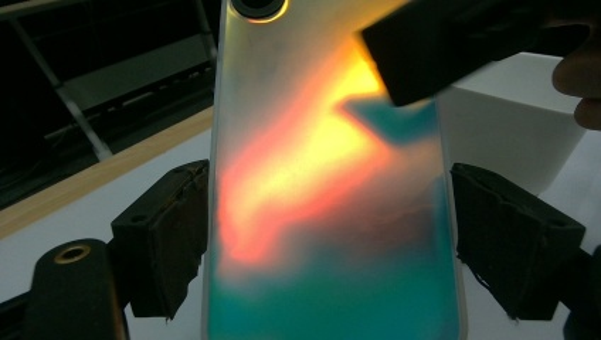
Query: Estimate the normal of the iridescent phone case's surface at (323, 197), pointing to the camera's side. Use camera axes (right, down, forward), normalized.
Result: (-0.02, -0.15, -0.99)
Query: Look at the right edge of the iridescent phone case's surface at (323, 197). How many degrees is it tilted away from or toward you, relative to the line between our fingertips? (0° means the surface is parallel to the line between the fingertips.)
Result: 1 degree toward
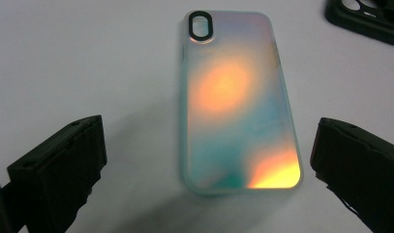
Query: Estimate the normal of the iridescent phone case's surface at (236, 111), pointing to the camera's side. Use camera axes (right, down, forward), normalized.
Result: (0.09, -0.38, -0.92)
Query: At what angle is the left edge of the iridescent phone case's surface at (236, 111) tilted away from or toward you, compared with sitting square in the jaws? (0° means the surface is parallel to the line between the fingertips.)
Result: 3 degrees toward
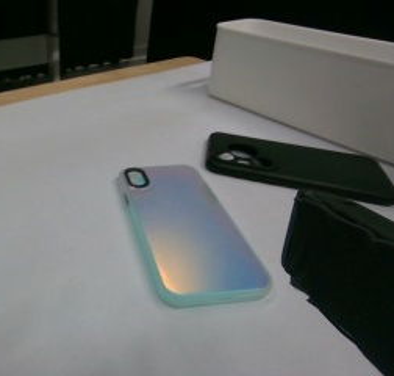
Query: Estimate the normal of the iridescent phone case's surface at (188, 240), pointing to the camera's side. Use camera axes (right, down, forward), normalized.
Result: (0.23, -0.81, -0.53)
